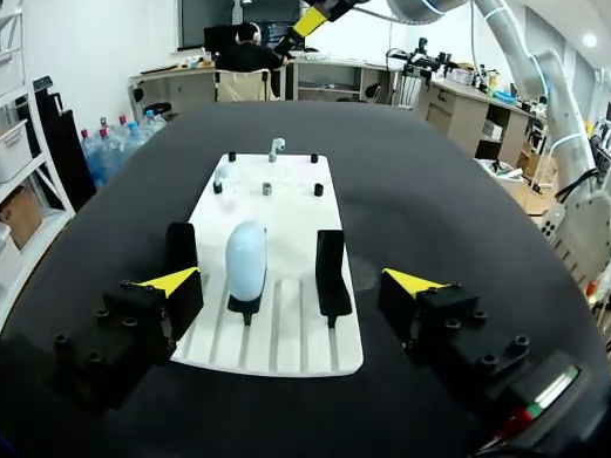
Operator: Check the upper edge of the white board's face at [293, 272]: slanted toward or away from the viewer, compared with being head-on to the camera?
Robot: Away from the viewer.
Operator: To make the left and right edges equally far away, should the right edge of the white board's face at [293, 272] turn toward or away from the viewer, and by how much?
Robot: Turn it 2 deg toward the viewer.
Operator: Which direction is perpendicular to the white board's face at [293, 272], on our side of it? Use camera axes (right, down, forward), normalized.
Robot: (0.05, -0.73, -0.68)
